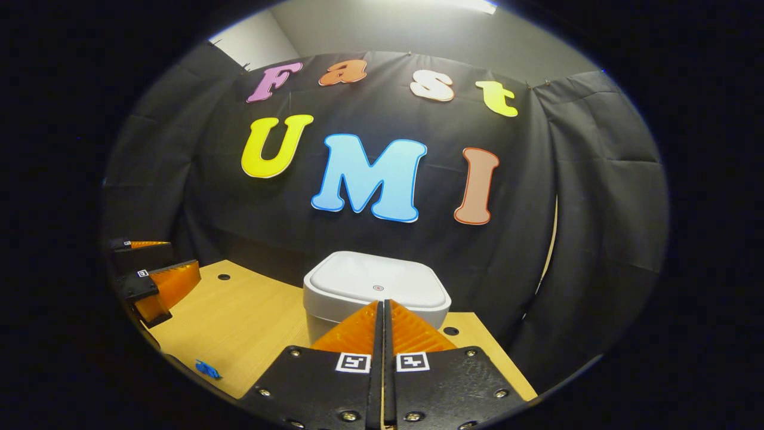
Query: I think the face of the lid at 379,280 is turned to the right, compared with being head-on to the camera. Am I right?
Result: yes
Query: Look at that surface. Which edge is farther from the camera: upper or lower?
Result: the upper edge
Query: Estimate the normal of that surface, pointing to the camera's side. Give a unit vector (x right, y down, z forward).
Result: (0.18, -0.98, -0.06)
